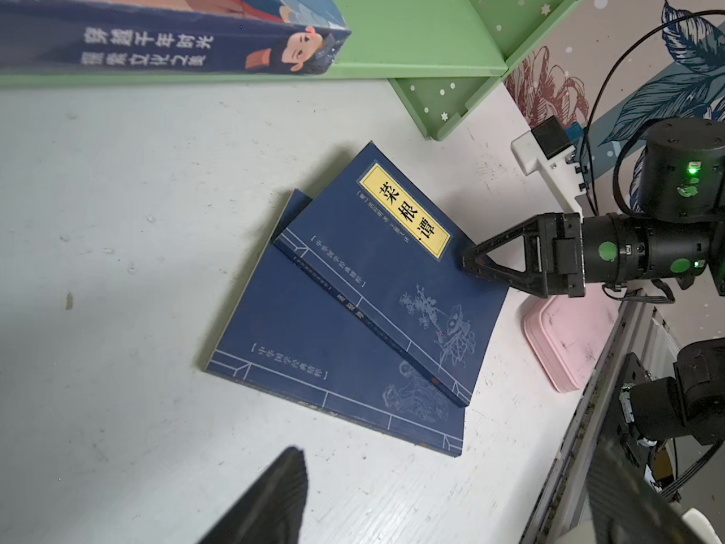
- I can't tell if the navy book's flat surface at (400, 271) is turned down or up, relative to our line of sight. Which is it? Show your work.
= Normal (right, down, forward): x=0.50, y=-0.35, z=-0.79
Result: up
